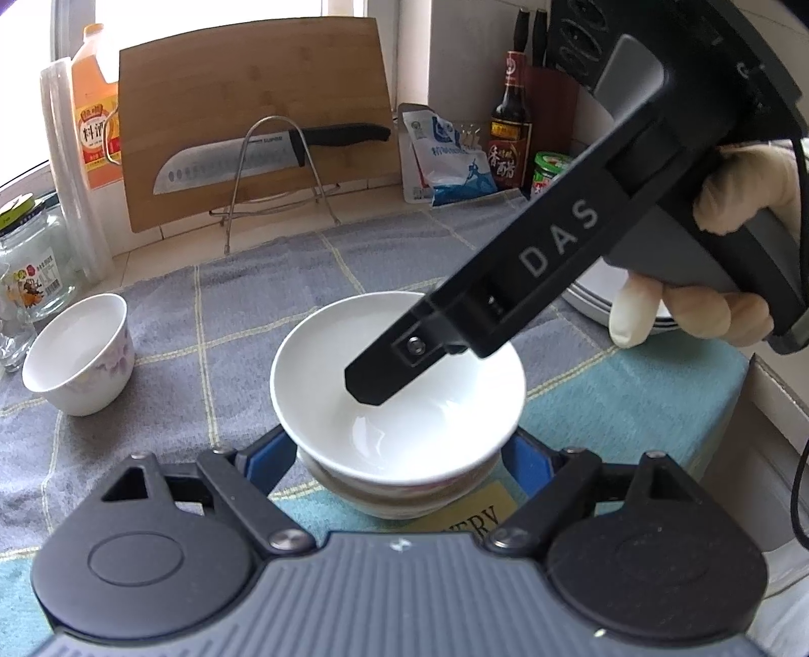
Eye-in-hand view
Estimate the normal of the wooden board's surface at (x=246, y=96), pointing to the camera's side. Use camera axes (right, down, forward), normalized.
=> [0.46, 0.22, -0.86]
